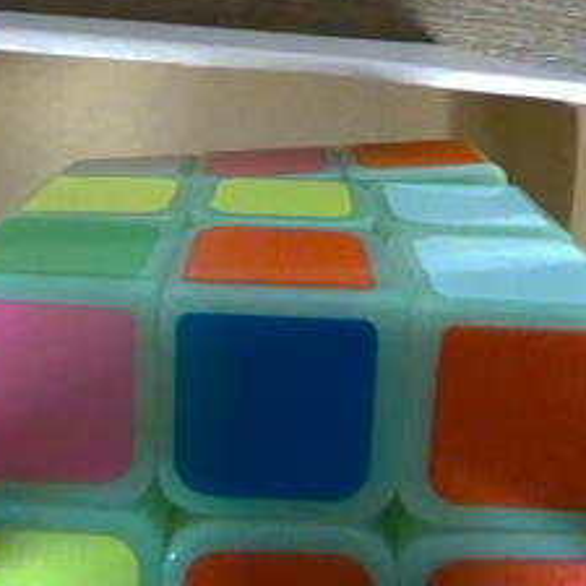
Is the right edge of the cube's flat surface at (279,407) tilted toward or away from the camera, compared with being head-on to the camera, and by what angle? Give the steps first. Normal (right, down, forward): [0.01, 0.32, -0.95]
Result: 1° toward
